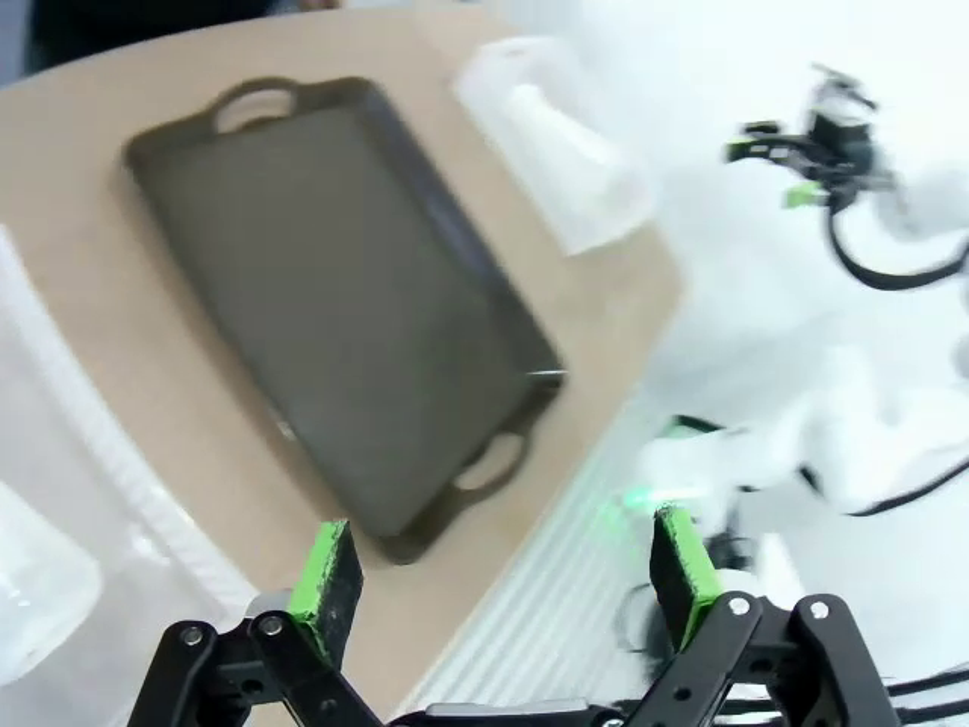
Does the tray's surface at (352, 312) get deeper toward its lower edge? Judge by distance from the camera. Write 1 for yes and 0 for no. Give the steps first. Normal (right, down, forward): (0.65, -0.29, -0.70)
Result: 0
